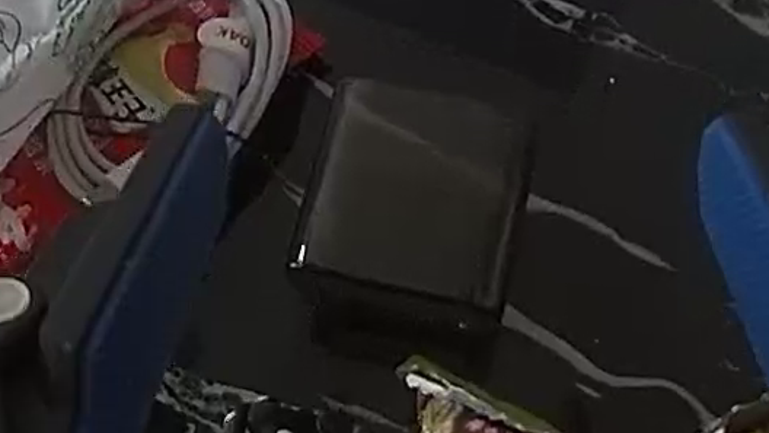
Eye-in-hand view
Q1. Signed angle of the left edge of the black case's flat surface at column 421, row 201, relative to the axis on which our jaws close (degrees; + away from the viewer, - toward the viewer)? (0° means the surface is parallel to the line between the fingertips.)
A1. -1

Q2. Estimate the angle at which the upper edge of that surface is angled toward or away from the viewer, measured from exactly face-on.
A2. Away from the viewer by 22°.

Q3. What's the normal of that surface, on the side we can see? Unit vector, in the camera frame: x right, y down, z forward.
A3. [-0.06, -0.35, -0.93]

